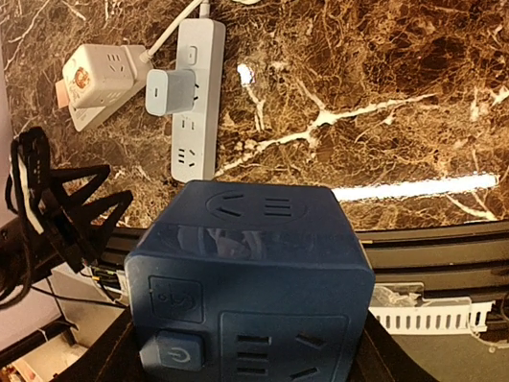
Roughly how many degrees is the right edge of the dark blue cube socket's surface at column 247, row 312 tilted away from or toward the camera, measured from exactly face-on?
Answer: toward by 5 deg
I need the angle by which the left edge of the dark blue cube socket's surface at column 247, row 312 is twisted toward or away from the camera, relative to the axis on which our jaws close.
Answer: away by 4 deg
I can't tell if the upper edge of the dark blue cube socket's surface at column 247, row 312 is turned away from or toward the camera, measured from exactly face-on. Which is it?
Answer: toward
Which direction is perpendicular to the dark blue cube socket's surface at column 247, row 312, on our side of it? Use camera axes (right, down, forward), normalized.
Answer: [-0.05, 0.29, -0.96]
